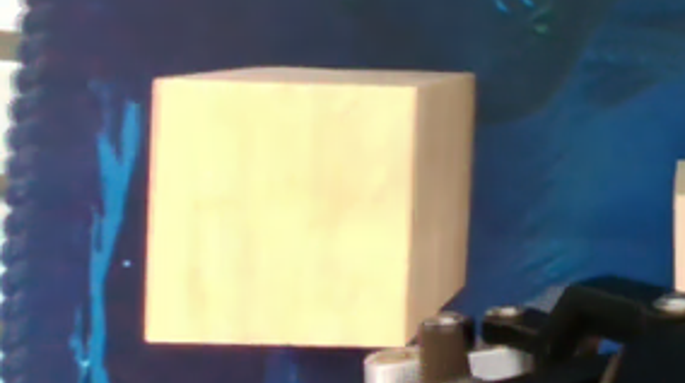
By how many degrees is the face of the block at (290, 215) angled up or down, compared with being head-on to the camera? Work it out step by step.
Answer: Normal (right, down, forward): x=-0.30, y=0.14, z=-0.94
Result: 9° down
